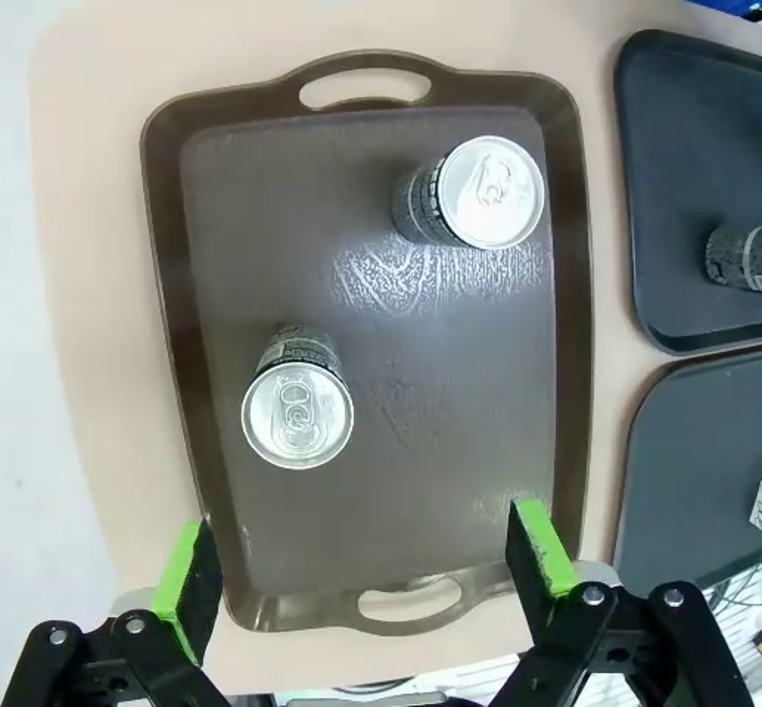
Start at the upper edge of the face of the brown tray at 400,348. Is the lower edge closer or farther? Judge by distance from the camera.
farther

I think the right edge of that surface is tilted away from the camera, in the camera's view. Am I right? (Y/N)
Y

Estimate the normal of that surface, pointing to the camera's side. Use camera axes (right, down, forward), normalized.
(0.16, 0.23, -0.96)

